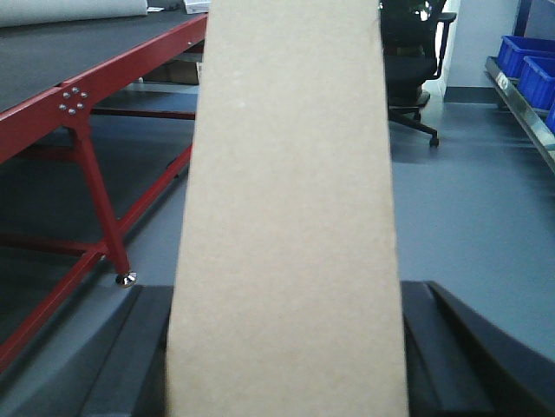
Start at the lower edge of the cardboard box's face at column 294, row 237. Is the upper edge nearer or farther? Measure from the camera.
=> farther
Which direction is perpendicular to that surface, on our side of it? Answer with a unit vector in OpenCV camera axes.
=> x=-0.01, y=-0.26, z=-0.96
